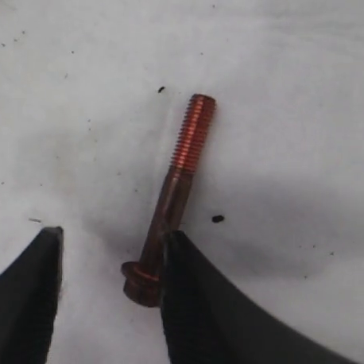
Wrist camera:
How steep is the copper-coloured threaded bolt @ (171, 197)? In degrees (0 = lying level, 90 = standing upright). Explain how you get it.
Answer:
Ends: upper (207, 96); lower (134, 301)
Axis, lower to upper (right, down, forward): (0.34, -0.94, -0.09)
Up: (0.10, 0.19, -0.98)
Result: 3 deg
